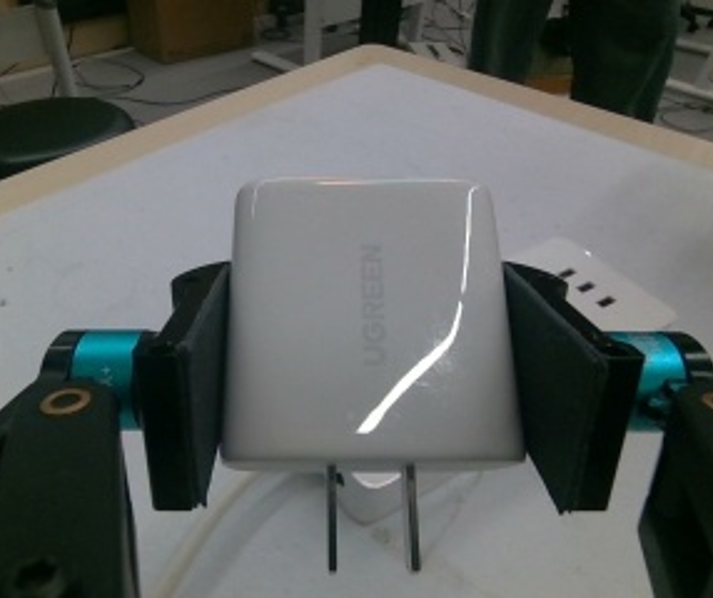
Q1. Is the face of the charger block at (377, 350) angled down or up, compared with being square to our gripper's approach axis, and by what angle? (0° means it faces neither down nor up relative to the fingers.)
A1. 38° up.

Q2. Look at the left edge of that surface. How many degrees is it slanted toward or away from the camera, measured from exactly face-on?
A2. 7° toward.

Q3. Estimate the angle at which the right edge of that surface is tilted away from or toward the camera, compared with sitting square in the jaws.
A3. 0°.

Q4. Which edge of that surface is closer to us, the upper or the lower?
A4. Lower.

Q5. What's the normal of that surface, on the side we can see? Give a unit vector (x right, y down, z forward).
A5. [0.08, -0.35, -0.94]

